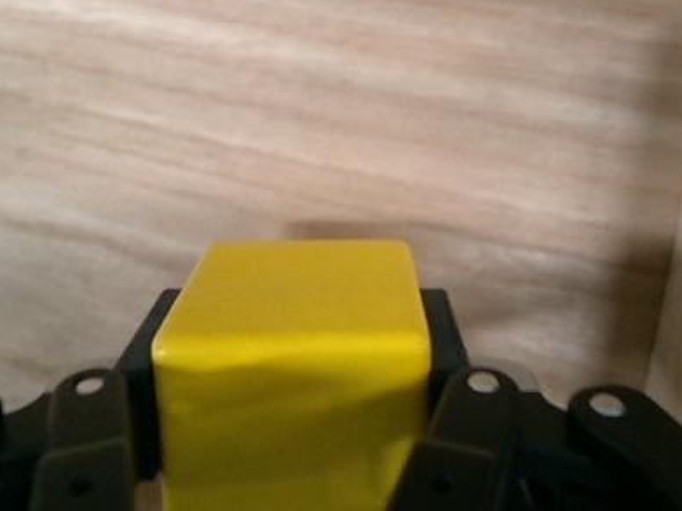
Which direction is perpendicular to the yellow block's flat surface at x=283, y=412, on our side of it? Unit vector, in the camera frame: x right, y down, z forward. [0.06, 0.38, -0.92]
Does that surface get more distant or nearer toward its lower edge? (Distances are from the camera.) more distant
